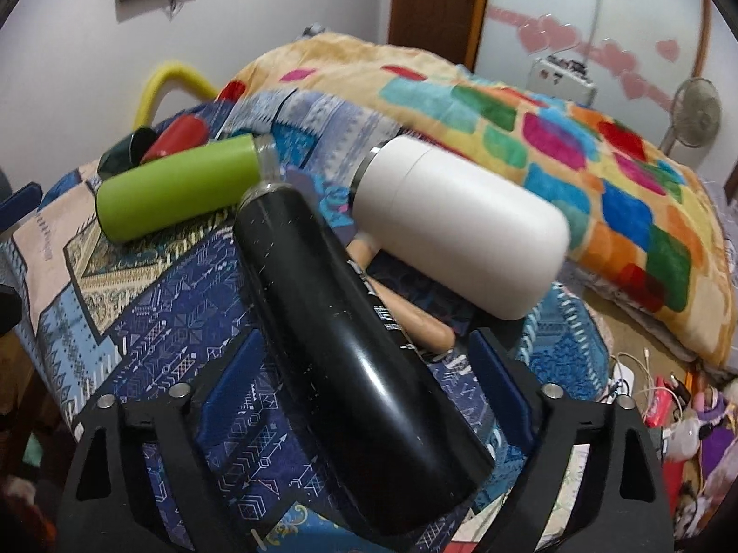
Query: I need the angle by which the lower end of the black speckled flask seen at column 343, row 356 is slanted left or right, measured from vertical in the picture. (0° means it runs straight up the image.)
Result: 30 degrees right.
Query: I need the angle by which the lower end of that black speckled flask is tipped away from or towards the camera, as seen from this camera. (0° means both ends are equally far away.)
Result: 26 degrees towards the camera.
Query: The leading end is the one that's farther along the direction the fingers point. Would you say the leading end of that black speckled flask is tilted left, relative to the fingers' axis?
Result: Yes.
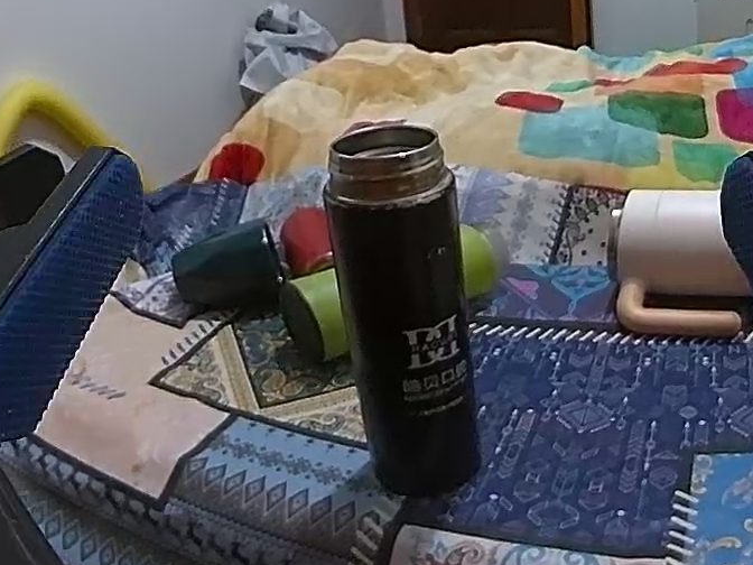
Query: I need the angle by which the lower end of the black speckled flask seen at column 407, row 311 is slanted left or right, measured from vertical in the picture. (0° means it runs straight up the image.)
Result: 6 degrees right.
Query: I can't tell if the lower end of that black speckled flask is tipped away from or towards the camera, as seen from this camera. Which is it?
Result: Away from the camera.
